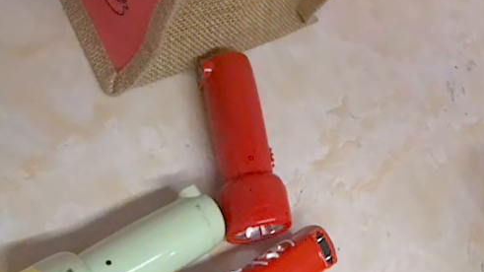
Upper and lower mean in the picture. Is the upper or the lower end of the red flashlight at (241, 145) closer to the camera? The lower end
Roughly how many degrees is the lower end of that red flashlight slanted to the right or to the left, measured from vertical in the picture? 12° to the right
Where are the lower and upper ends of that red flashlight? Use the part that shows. (262, 239) and (220, 50)
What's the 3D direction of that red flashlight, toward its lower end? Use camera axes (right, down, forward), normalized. x=0.21, y=0.89, z=-0.40
